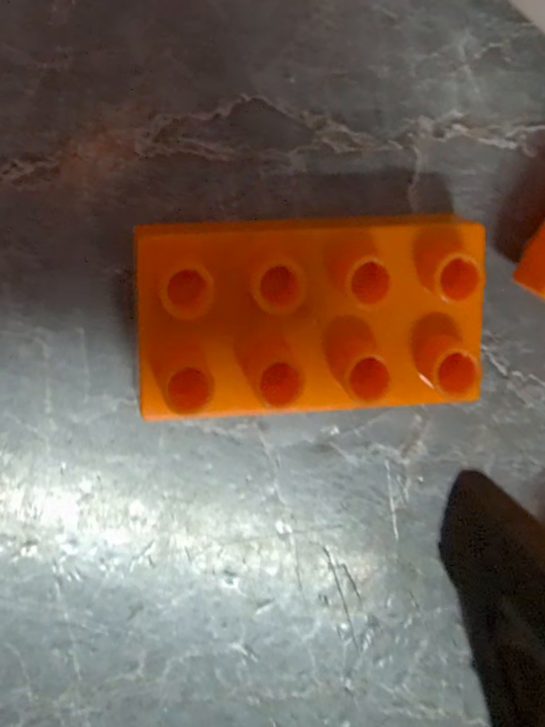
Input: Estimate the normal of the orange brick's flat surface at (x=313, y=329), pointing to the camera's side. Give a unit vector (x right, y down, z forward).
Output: (0.30, 0.32, -0.90)
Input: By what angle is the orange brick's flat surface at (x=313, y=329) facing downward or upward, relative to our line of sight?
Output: 17° downward
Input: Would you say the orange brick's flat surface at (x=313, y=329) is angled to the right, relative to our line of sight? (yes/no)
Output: yes
